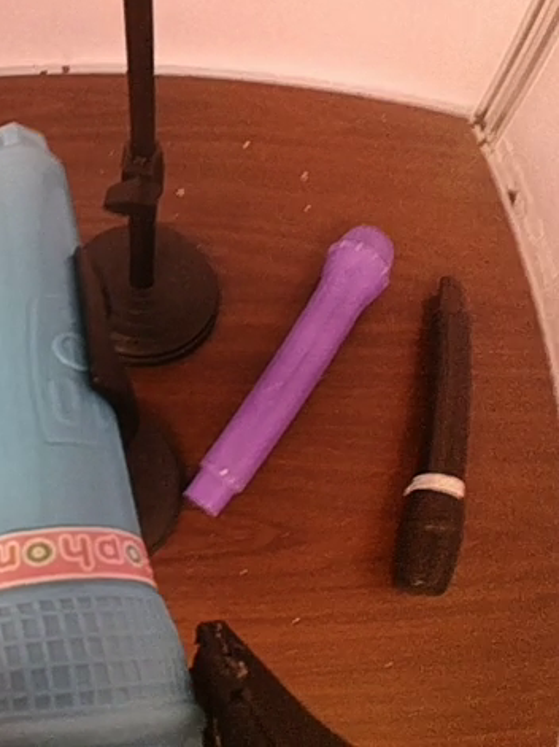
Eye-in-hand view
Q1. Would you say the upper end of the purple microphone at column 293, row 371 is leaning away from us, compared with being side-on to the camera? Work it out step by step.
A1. Ends: upper column 374, row 227; lower column 201, row 508
Axis, lower to upper (right, down, forward): (0.50, -0.77, 0.39)
Result: Yes

